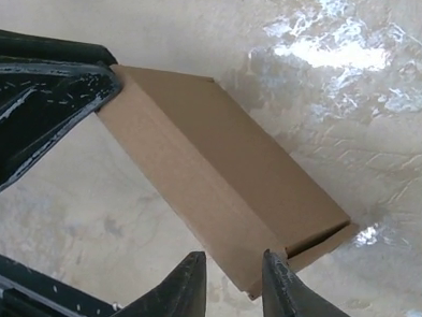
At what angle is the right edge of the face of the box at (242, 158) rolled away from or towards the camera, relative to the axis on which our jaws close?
33° away
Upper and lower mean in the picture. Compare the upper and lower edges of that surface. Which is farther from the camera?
upper
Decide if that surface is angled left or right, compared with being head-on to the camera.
right
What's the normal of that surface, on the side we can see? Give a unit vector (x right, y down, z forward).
x=0.52, y=-0.75, z=-0.42
